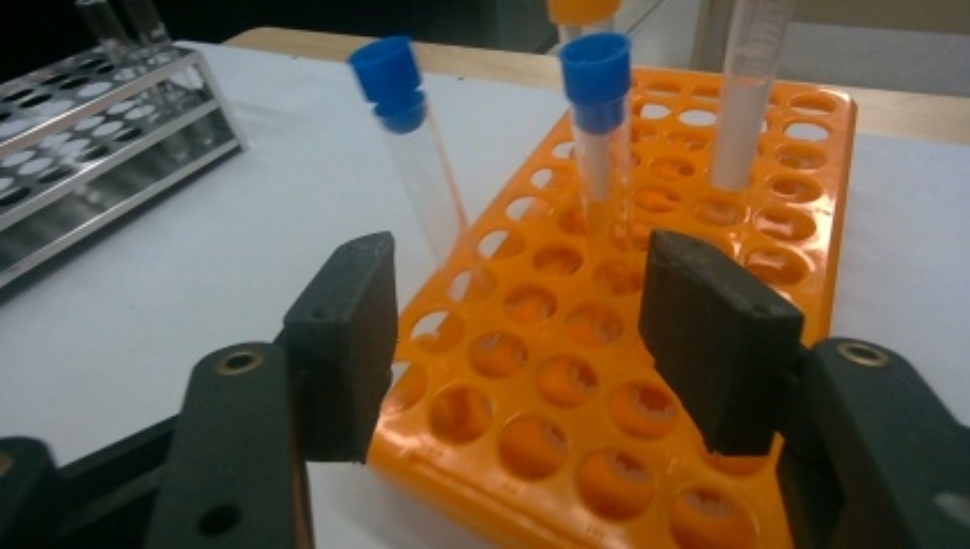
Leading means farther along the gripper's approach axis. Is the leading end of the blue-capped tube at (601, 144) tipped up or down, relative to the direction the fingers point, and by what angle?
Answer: 49° down
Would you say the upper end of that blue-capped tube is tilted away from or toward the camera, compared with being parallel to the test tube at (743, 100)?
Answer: Toward
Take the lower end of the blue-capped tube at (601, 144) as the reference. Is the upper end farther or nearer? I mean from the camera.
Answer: Nearer
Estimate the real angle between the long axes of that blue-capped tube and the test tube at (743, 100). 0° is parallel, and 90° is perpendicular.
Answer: 17°
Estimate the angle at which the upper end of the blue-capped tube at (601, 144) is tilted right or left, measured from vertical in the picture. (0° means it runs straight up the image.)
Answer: 4° left
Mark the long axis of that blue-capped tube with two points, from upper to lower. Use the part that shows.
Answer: (594, 34) and (607, 245)
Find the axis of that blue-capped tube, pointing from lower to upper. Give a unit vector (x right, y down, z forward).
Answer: (-0.24, -0.50, -0.83)
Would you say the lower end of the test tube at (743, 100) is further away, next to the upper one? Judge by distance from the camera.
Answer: Yes
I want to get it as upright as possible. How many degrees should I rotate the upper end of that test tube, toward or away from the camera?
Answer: Turn it 2° toward the camera
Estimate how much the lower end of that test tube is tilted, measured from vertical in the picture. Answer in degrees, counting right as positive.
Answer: -11
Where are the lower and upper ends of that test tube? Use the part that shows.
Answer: (725, 189) and (763, 0)
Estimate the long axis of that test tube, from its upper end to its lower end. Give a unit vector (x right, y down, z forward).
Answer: (0.15, 0.73, 0.66)
